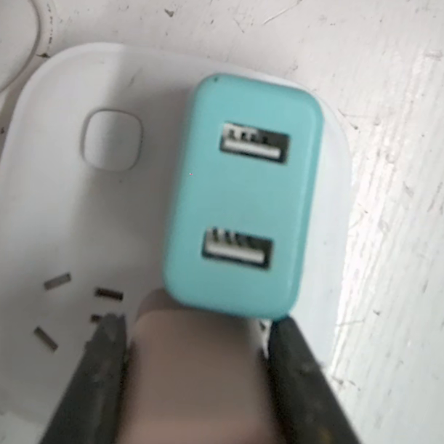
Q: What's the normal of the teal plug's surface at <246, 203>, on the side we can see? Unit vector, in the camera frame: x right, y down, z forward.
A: (0.08, 0.15, -0.99)
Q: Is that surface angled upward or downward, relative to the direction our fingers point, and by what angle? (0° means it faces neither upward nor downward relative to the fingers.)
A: Up by 35 degrees.
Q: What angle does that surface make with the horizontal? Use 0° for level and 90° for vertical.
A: 1 degree.
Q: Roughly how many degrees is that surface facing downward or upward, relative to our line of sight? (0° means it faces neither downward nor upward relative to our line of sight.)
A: Down by 7 degrees.
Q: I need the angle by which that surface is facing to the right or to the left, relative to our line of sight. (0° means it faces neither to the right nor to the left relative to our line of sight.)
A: Right by 7 degrees.
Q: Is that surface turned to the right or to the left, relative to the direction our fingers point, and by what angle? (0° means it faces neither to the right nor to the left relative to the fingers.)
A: Right by 1 degree.
